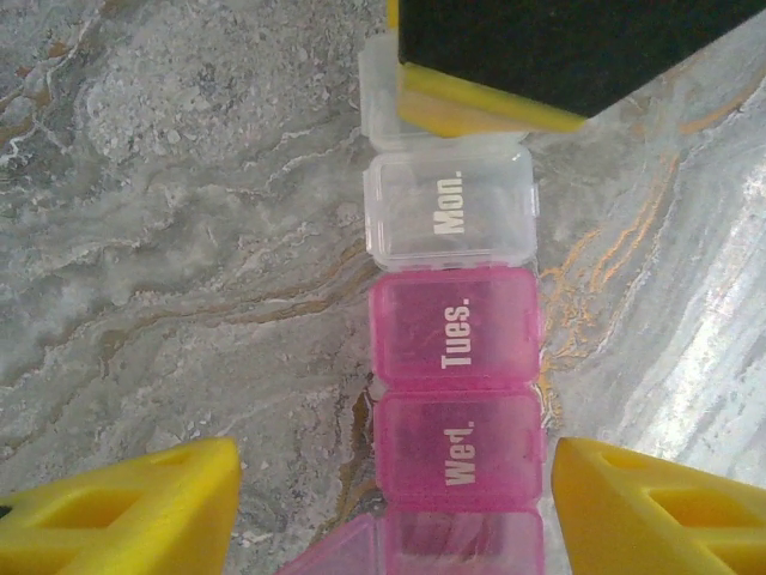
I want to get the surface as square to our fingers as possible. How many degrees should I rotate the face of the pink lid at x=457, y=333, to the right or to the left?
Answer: Turn it right by 5 degrees
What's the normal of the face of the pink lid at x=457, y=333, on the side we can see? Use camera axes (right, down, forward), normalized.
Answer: (-0.11, 0.03, -0.99)
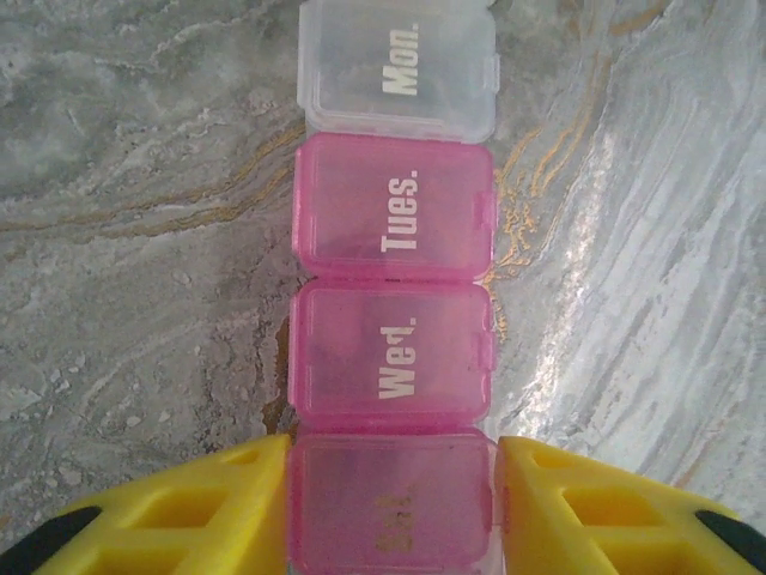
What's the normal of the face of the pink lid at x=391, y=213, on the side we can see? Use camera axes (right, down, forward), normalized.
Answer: (0.16, 0.04, -0.99)
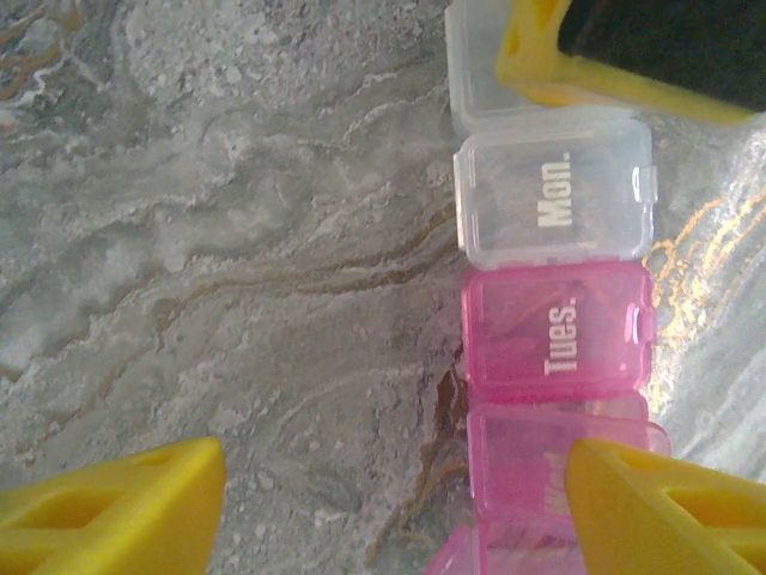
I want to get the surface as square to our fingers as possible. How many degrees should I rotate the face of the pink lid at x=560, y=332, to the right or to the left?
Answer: Turn it right by 4 degrees
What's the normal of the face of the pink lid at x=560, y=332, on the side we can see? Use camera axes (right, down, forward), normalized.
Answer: (-0.10, 0.15, -0.98)
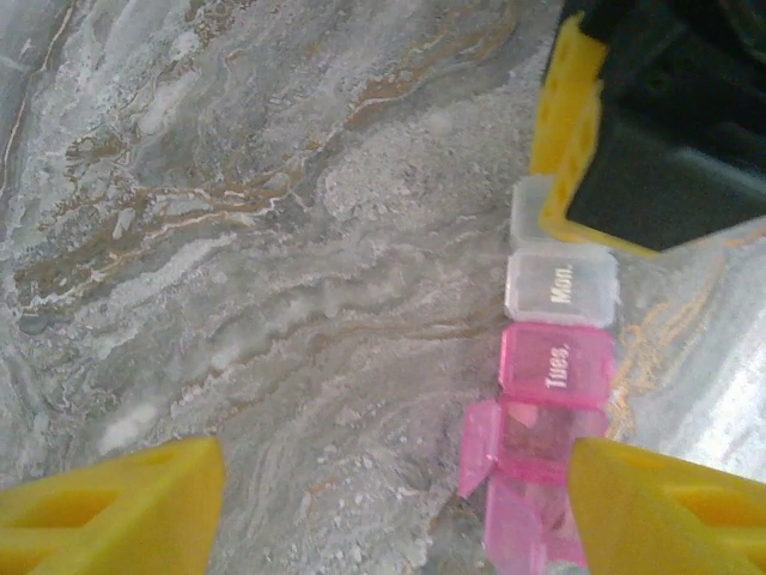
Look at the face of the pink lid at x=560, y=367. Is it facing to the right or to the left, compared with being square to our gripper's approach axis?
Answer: Left
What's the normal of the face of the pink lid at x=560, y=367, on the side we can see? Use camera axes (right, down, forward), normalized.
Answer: (-0.16, -0.09, -0.98)
